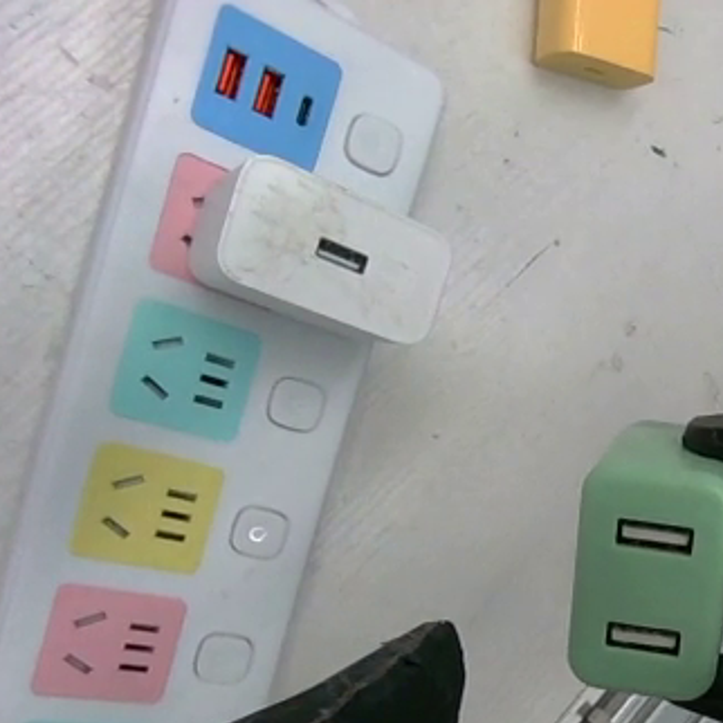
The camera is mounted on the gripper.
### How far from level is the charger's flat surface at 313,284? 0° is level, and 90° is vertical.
2 degrees

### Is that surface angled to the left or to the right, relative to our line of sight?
right

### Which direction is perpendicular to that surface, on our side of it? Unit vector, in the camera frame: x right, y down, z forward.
x=0.27, y=0.06, z=-0.96

